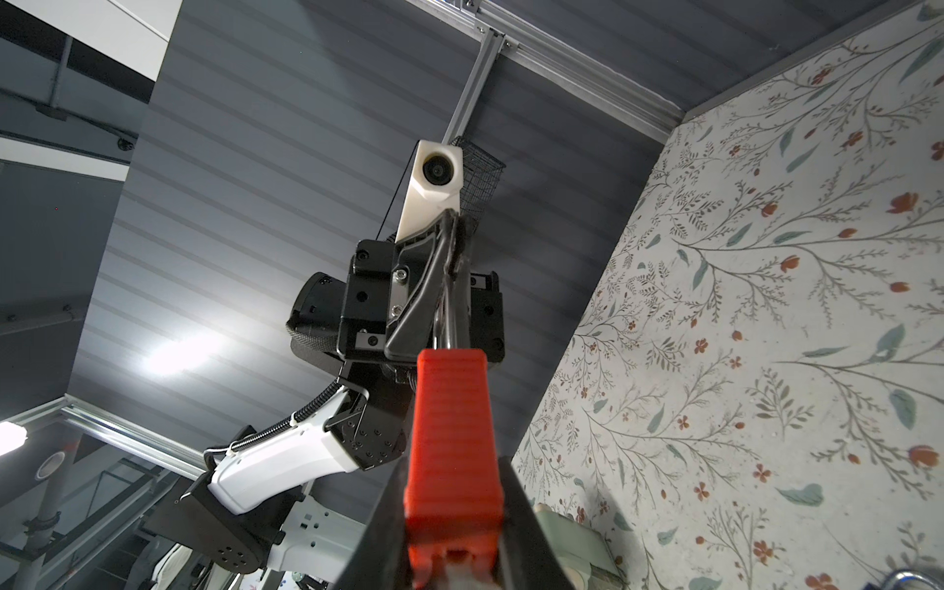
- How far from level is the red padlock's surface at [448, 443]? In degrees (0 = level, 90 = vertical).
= 69 degrees.
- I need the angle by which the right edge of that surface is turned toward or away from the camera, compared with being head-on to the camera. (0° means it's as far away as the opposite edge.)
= Away from the camera by 1 degree.
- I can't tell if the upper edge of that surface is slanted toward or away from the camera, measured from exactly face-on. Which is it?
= Away from the camera.
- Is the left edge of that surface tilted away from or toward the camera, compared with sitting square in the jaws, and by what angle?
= Toward the camera by 1 degree.
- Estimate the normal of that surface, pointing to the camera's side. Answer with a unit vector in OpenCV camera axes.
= (0.05, -0.79, -0.61)
